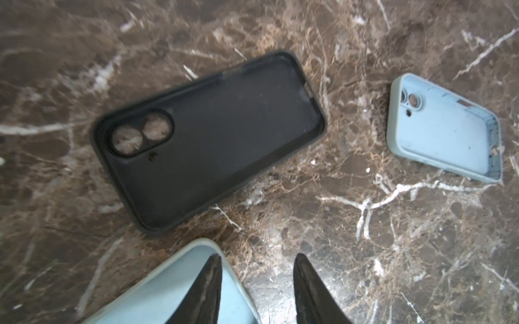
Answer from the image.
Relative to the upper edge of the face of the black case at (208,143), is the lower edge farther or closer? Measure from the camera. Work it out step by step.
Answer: Normal (right, down, forward): (0.26, -0.13, -0.96)
Result: closer
